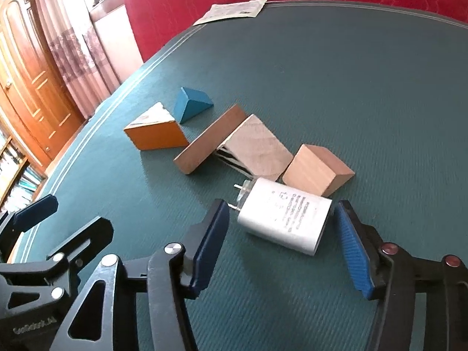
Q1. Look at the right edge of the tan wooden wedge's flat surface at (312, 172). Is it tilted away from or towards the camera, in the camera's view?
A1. Towards the camera.

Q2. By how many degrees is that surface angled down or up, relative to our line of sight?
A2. 0°.

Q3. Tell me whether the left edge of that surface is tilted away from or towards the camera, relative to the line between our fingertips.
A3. Away from the camera.

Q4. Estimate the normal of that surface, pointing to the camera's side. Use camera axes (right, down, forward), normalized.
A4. x=-0.80, y=0.00, z=-0.60

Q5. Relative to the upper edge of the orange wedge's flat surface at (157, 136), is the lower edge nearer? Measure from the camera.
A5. No.

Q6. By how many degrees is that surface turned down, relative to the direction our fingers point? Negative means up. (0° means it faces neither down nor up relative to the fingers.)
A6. 33

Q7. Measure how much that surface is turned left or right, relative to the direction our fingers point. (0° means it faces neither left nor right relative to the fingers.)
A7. 2° left.

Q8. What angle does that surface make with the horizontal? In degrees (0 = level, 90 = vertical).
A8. 88°.

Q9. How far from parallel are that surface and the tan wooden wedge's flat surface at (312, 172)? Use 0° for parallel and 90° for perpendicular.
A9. 64°.

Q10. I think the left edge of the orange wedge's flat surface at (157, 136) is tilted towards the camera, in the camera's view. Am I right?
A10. No.

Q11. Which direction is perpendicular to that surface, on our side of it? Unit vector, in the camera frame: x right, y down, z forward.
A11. x=-0.15, y=0.82, z=-0.55

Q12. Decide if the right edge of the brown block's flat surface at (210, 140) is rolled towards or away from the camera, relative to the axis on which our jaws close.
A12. Away from the camera.

